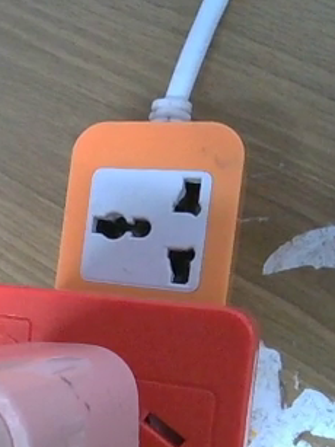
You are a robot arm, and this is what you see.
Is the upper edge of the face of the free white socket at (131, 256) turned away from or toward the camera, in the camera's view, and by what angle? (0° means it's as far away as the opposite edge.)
6 degrees away from the camera

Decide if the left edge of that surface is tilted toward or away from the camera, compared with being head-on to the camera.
away from the camera

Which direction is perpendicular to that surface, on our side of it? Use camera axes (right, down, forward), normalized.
[-0.10, -0.16, -0.98]

